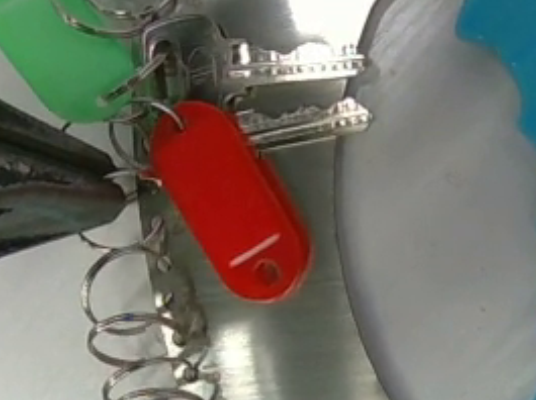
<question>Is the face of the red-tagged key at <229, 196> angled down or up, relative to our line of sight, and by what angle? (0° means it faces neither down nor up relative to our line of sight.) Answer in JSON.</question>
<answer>{"direction": "up", "degrees": 3}</answer>
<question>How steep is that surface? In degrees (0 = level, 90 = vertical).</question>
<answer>5 degrees</answer>
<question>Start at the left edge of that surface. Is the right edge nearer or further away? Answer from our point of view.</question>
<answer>nearer</answer>
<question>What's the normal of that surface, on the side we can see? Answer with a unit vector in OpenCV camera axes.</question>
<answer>x=-0.32, y=-0.05, z=-0.95</answer>
